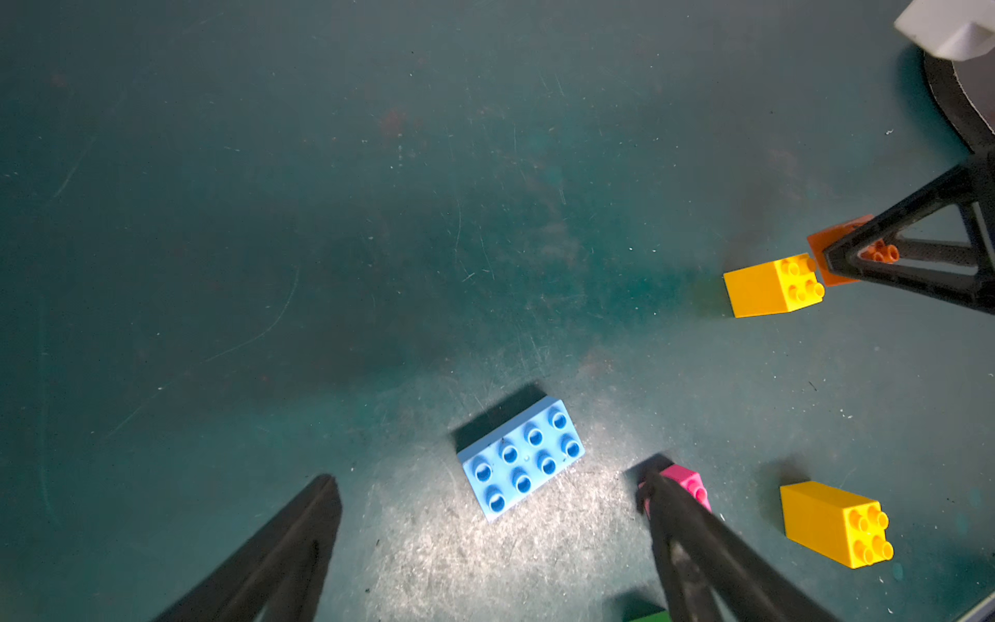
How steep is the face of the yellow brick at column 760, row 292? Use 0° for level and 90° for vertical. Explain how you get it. Normal (right, down, forward): x=-0.96, y=0.18, z=-0.22
Up: x=0.26, y=-0.12, z=-0.96
Result: 87°
